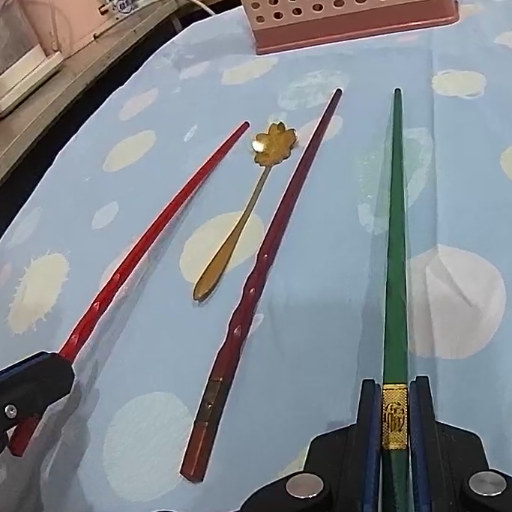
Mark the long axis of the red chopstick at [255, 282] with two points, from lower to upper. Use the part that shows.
[189, 480] and [339, 89]
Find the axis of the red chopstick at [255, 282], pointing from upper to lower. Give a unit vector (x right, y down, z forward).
[-0.32, 0.77, -0.56]
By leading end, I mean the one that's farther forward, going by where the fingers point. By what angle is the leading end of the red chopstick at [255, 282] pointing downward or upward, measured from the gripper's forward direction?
upward by 39°
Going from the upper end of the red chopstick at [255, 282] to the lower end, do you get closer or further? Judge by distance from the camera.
closer
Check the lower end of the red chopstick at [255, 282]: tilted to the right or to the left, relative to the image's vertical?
to the left
